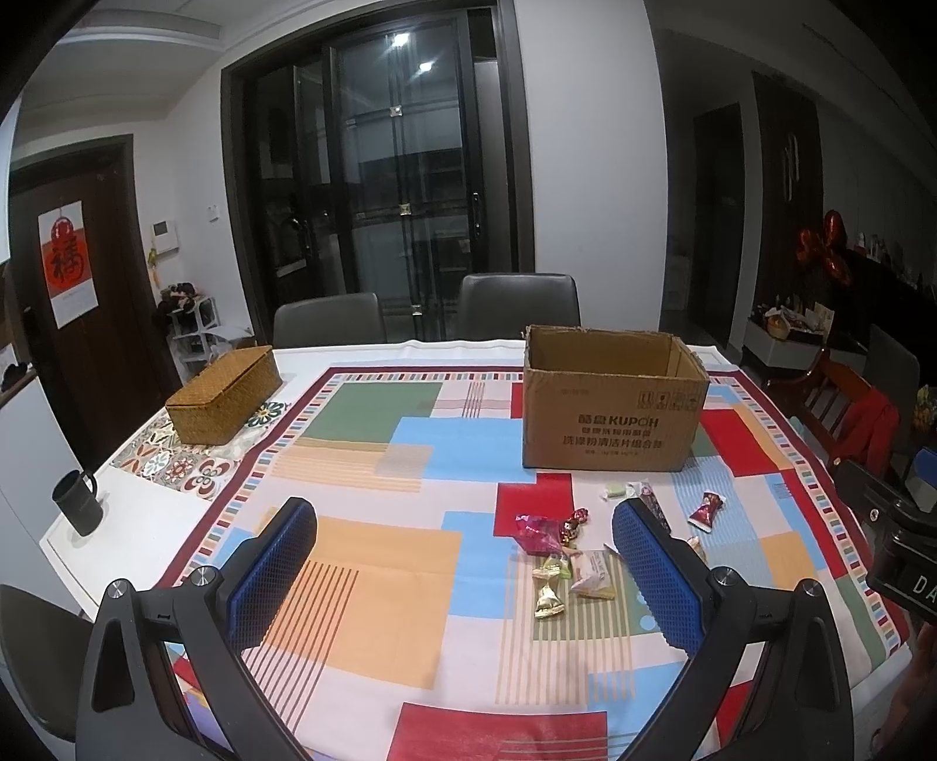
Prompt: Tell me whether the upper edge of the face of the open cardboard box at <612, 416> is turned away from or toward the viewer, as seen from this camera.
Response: Toward.

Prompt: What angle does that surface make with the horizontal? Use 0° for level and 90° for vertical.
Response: 89 degrees.

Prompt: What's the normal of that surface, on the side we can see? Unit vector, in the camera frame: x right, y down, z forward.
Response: (-0.19, 0.50, -0.84)

